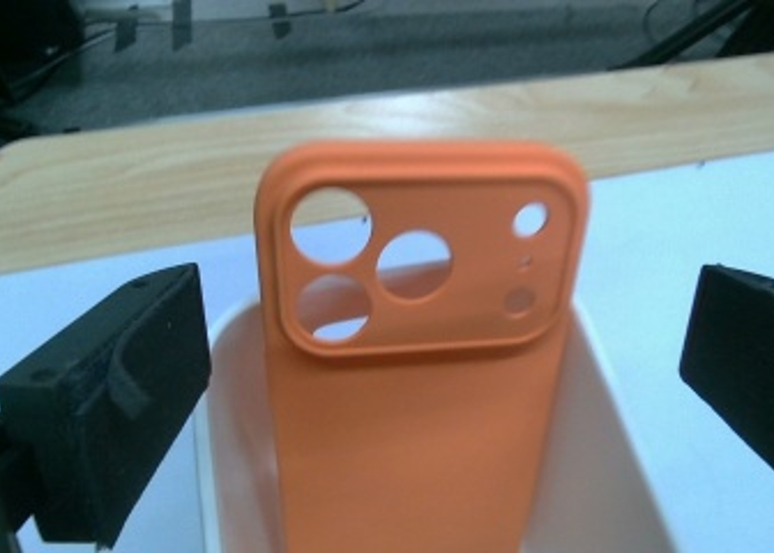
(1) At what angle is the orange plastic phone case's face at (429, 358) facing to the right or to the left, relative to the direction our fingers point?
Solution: 8° right
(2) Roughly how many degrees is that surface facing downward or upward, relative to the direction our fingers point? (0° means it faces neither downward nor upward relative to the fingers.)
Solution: 9° down
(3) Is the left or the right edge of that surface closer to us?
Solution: left
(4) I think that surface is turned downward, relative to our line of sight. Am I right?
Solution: yes
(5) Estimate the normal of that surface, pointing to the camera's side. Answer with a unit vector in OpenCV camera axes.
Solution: [0.13, 0.44, -0.89]
